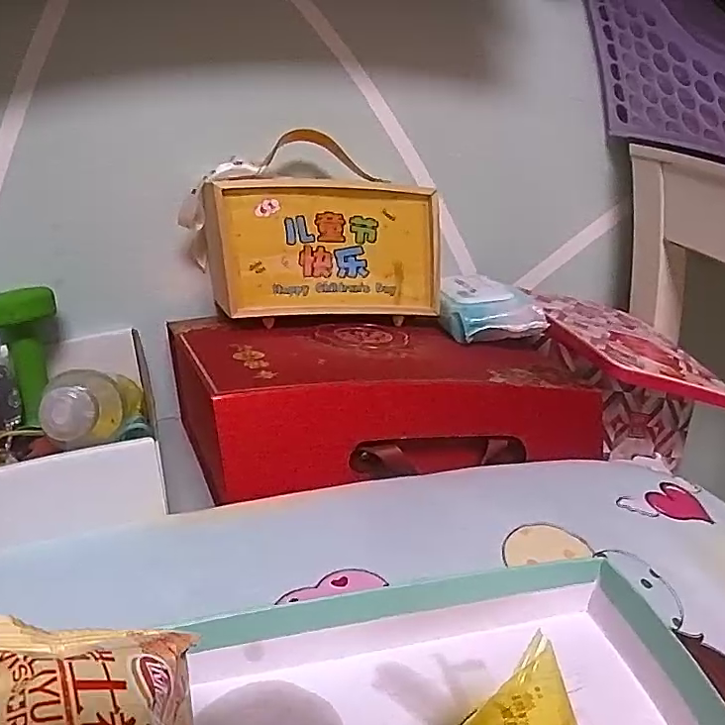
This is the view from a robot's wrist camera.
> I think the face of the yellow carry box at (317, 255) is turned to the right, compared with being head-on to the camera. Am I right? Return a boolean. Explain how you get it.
Normal (right, down, forward): [0.33, 0.30, -0.89]
Result: True
